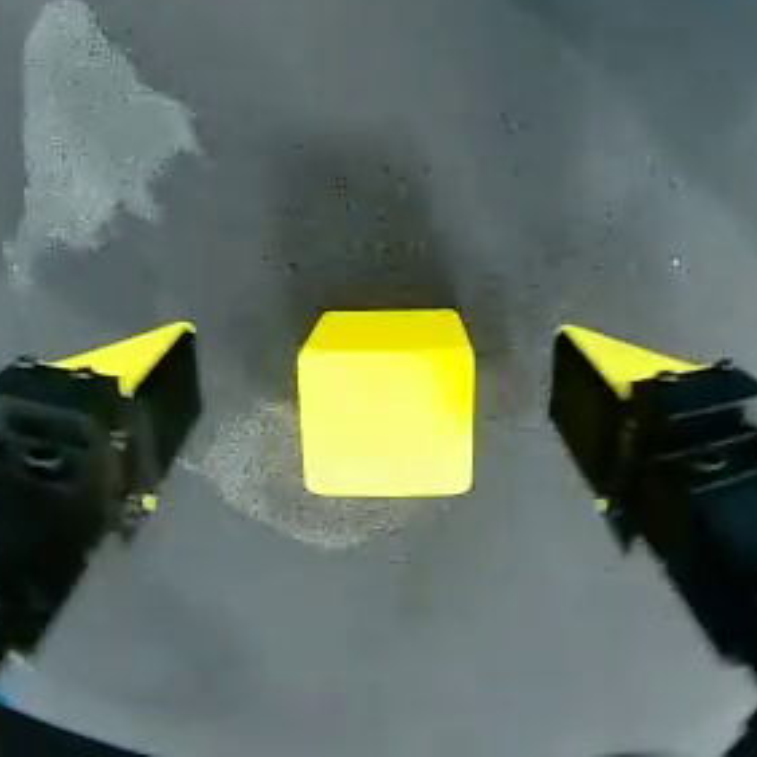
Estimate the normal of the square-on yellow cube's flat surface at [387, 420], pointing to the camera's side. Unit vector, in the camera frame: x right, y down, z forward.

(-0.04, 0.34, -0.94)

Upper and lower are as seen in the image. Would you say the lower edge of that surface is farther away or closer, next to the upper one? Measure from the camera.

Farther away.

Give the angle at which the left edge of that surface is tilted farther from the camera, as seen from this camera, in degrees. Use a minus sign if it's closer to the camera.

2

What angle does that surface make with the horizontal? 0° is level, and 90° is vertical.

1 degree.

